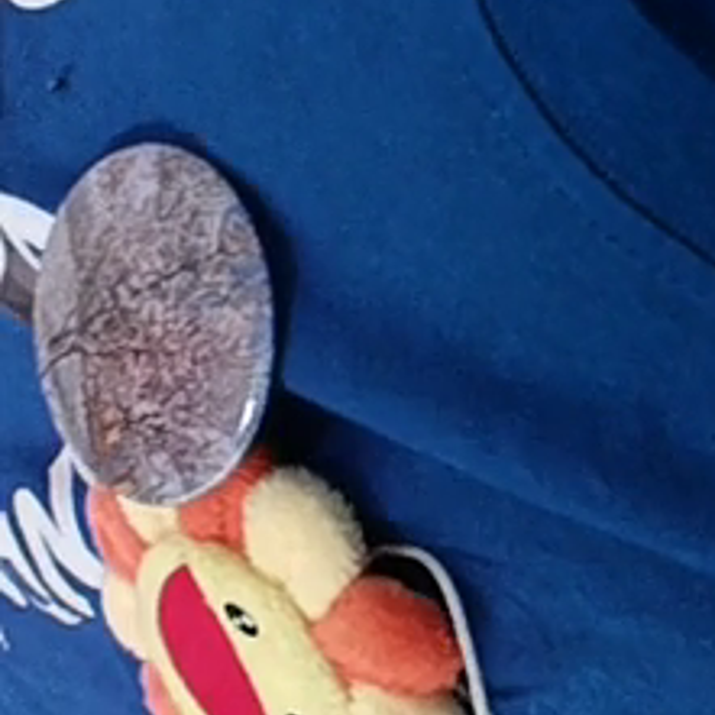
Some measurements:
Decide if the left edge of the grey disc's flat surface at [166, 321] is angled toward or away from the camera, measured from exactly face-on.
away

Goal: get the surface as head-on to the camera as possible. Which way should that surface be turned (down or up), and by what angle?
turn it up by 6°

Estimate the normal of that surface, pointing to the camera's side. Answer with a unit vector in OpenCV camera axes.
x=-0.54, y=0.12, z=-0.83

